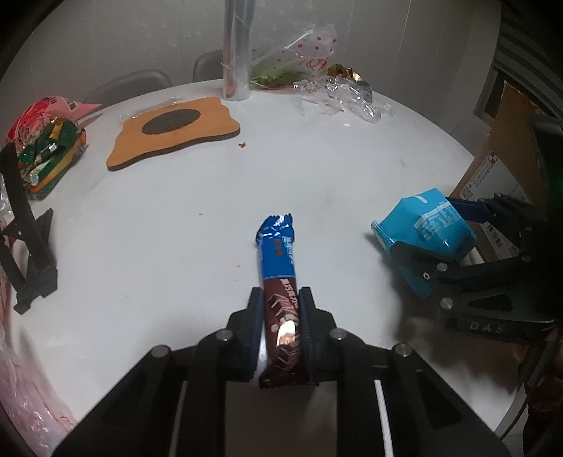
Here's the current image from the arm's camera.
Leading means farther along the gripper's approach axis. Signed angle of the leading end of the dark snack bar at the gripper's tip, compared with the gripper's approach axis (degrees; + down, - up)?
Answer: -34
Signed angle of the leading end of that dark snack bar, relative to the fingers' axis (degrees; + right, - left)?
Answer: -3
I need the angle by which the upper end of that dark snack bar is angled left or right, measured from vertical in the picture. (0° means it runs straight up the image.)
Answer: 3° left
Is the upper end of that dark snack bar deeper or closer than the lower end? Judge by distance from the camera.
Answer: deeper
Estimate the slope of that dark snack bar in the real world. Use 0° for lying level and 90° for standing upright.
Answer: 5°
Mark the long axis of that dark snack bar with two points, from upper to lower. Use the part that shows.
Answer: (276, 214) and (285, 387)
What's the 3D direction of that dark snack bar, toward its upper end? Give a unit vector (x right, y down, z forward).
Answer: [-0.05, -0.73, 0.68]
